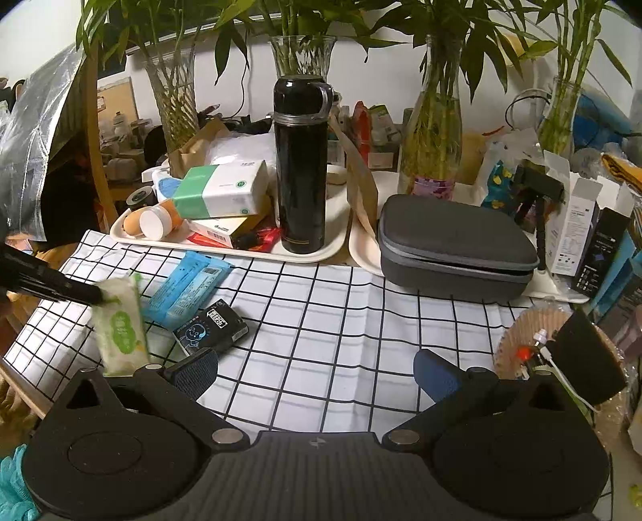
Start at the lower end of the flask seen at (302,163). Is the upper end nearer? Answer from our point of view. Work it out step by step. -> Ends: upper (300,74); lower (304,254)
Axis, lower to upper (right, down, forward): [0.01, -0.73, -0.68]
Result: Yes
